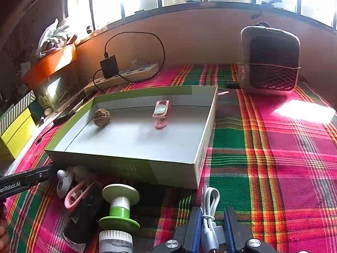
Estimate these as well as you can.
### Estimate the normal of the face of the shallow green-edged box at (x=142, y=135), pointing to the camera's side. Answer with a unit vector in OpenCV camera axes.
x=-0.20, y=-0.80, z=-0.57

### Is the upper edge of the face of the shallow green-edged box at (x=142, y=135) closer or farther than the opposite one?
farther

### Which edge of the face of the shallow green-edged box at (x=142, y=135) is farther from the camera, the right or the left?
left

